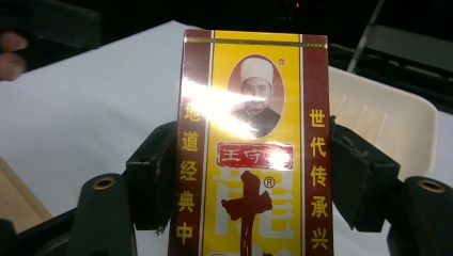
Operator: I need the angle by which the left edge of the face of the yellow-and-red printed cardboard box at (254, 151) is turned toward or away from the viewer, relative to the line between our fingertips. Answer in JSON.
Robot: {"direction": "away", "degrees": 1}
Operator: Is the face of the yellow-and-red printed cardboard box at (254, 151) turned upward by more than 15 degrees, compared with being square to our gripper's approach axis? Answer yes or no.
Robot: Yes
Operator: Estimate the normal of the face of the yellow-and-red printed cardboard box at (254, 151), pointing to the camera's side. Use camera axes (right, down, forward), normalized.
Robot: [-0.01, -0.15, -0.99]
